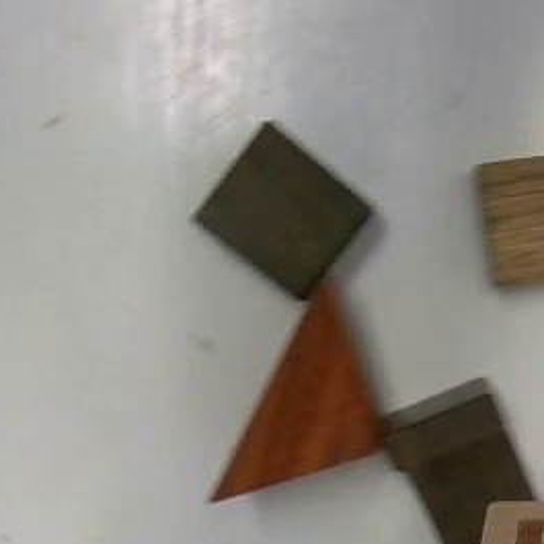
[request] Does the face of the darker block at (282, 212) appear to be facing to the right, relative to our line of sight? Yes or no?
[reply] No.
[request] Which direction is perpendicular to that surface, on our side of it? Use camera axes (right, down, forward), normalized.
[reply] x=-0.18, y=0.03, z=-0.98
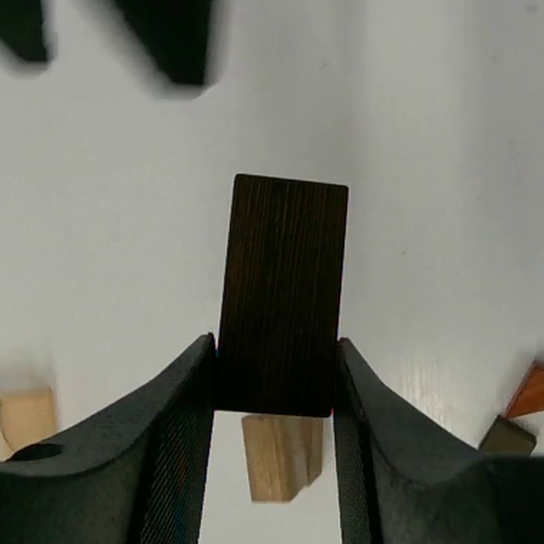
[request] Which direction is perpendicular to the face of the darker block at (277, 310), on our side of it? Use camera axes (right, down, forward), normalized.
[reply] x=0.00, y=-0.12, z=-0.99
